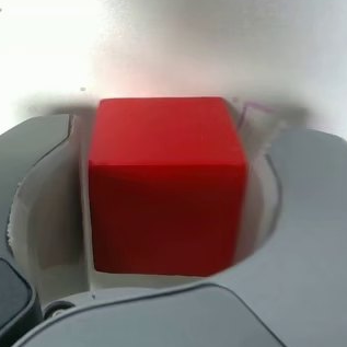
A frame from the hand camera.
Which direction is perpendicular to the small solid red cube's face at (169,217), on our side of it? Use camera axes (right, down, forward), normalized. (0.02, 0.53, -0.85)
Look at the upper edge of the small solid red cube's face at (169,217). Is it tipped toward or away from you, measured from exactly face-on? toward
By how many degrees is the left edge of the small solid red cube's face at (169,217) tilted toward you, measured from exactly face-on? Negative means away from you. 1
